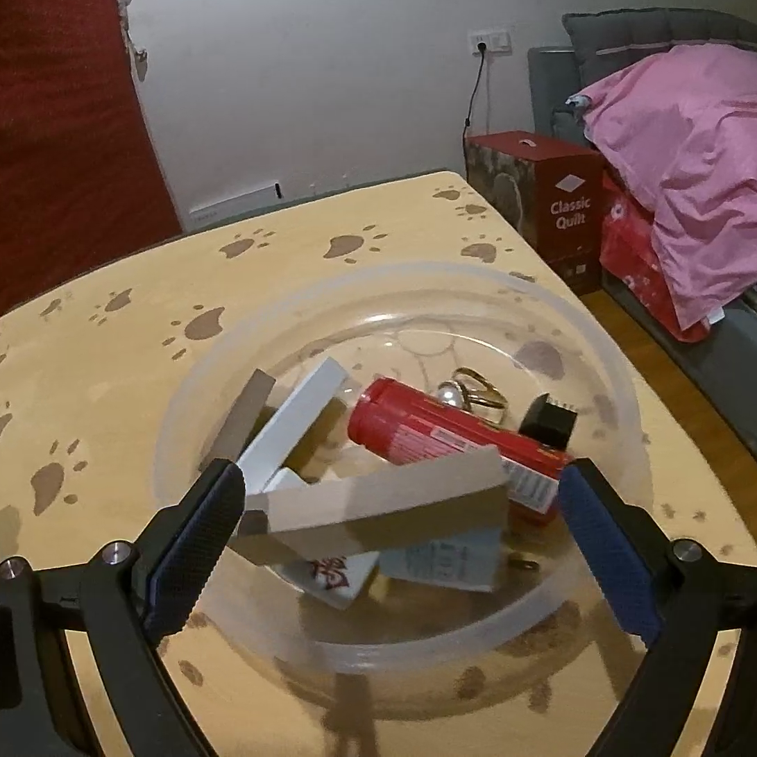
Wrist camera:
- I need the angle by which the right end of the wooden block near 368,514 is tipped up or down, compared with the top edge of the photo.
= Up by 11 deg.
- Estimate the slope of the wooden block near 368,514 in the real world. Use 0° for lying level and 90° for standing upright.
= 6 deg.
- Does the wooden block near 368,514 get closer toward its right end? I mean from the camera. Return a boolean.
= True
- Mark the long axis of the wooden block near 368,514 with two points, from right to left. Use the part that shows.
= 507,480 and 227,537
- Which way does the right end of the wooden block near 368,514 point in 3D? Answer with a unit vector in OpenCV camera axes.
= (0.95, -0.26, -0.16)
